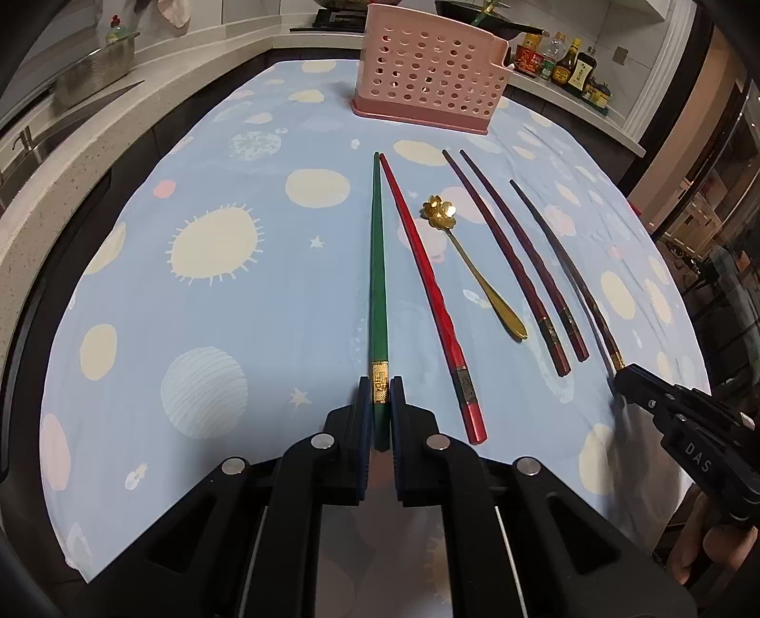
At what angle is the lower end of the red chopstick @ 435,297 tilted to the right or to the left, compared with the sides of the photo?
19° right
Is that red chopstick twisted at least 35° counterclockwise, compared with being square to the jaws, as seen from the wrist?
no
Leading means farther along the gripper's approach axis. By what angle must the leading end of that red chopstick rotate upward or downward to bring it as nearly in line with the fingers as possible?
turn it 45° down
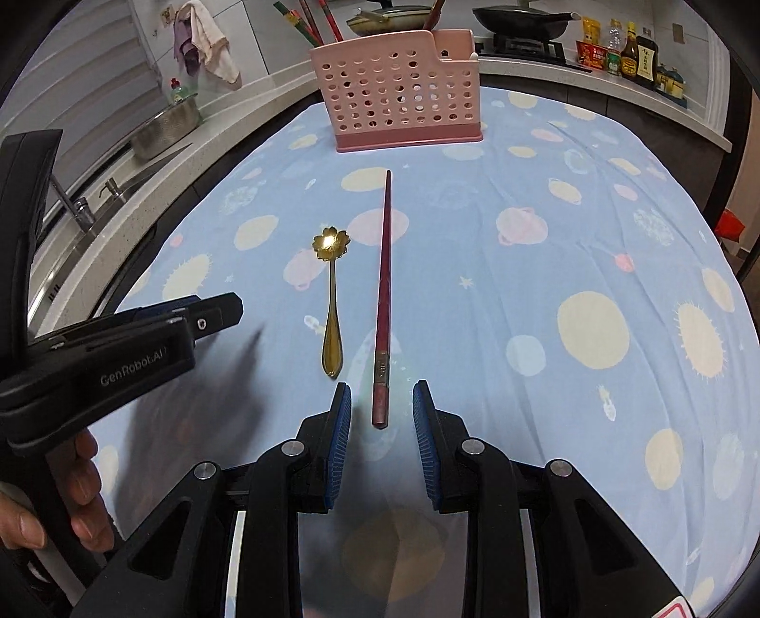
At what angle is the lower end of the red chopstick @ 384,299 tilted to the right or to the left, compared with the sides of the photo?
2° left
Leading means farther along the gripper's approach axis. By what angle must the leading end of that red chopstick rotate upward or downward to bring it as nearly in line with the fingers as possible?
turn it 41° down
